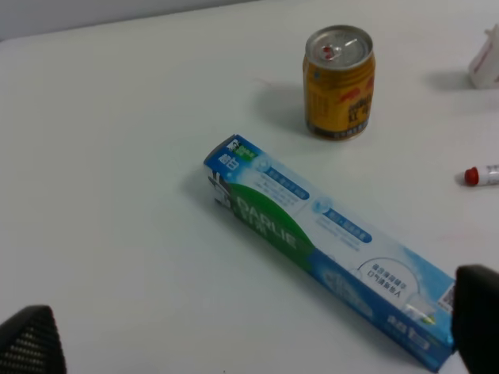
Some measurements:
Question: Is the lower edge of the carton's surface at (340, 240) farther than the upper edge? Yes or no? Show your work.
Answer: Normal (right, down, forward): (-0.11, -0.60, -0.79)
Result: no

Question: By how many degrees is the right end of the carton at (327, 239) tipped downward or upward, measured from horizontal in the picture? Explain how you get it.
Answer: Ends: right (464, 338); left (209, 153)
Result: 36° downward

